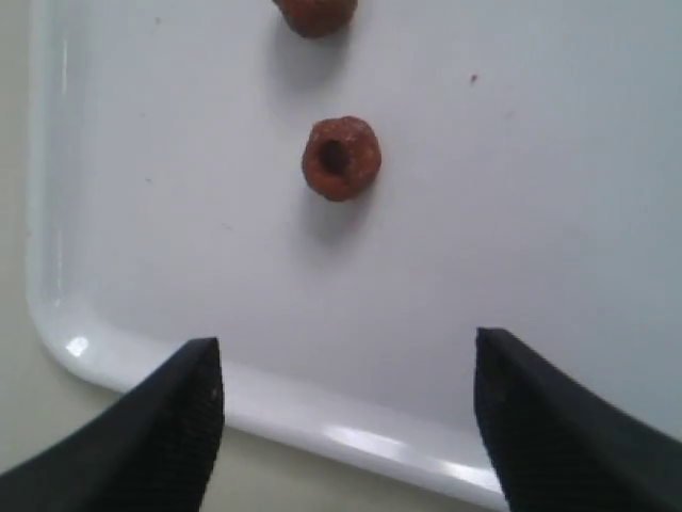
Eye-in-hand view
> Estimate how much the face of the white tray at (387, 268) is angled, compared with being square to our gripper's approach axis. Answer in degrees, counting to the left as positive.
13
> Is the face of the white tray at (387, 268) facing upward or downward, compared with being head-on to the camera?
down
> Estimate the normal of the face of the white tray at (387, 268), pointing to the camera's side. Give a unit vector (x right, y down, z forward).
[-0.21, 0.26, -0.94]
